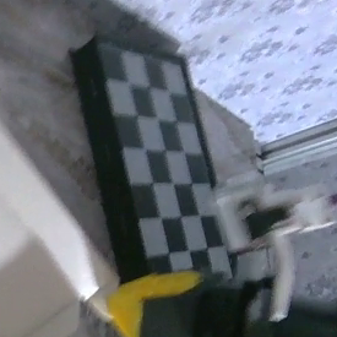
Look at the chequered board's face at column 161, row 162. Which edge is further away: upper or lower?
Upper

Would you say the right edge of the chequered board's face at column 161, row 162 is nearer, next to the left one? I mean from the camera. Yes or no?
No

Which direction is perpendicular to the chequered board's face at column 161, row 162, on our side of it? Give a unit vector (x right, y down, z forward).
x=0.80, y=-0.31, z=-0.52

